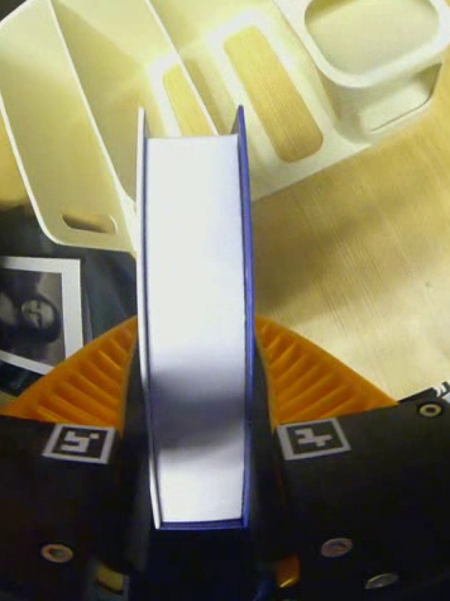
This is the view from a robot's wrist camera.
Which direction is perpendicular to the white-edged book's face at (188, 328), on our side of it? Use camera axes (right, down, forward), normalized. [0.14, 0.04, -0.99]
